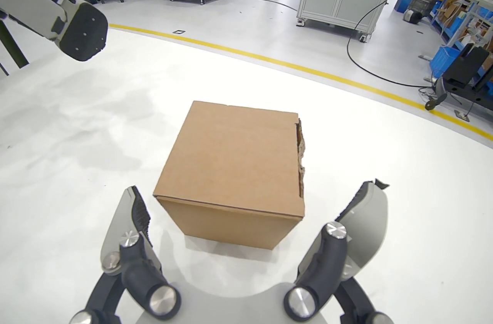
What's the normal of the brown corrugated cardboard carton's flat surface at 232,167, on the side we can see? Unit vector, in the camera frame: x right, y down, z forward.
[0.02, -0.58, -0.81]
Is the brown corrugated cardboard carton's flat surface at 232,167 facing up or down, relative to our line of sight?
Up.
